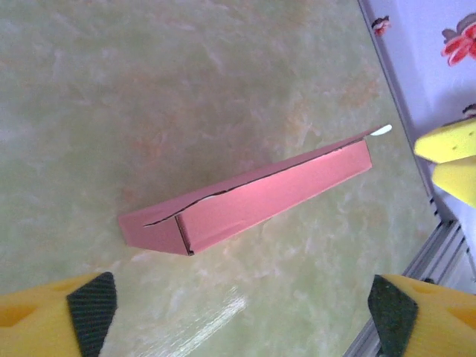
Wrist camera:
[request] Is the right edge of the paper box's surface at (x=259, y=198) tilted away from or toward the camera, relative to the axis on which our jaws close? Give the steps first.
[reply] Normal (right, down, forward): (0.55, -0.11, -0.83)
Line between the fingertips: (1.00, 0.01, -0.02)
Result: Away.
